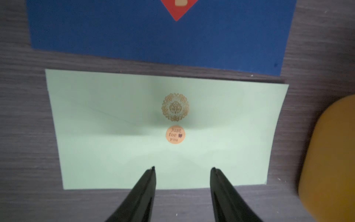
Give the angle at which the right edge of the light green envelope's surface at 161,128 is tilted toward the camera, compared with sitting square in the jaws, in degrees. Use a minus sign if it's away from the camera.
-6
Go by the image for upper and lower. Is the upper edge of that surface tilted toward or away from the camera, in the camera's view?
Toward.
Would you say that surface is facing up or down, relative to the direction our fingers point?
Up.
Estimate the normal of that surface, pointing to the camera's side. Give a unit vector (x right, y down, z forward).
x=0.08, y=0.24, z=-0.97
